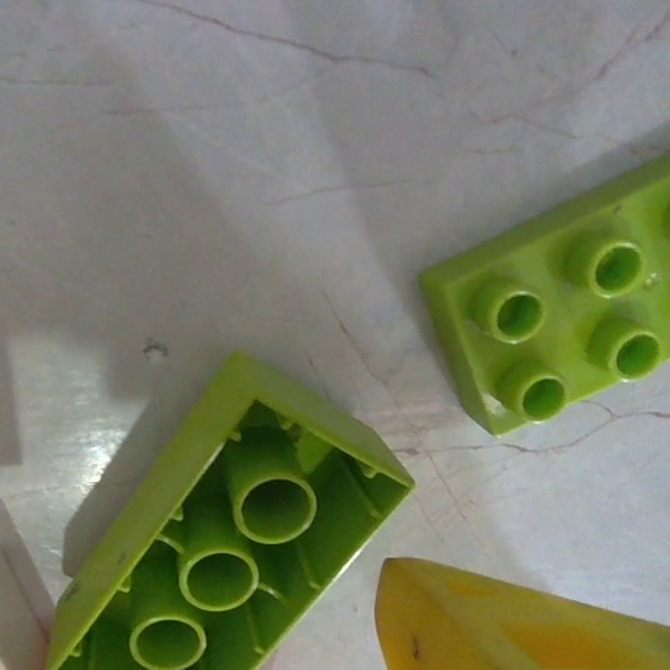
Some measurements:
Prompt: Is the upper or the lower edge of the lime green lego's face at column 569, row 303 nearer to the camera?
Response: Upper.

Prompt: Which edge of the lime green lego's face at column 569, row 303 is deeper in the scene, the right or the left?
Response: Right.

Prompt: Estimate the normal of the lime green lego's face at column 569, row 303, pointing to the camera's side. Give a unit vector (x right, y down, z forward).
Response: x=0.24, y=0.24, z=-0.94

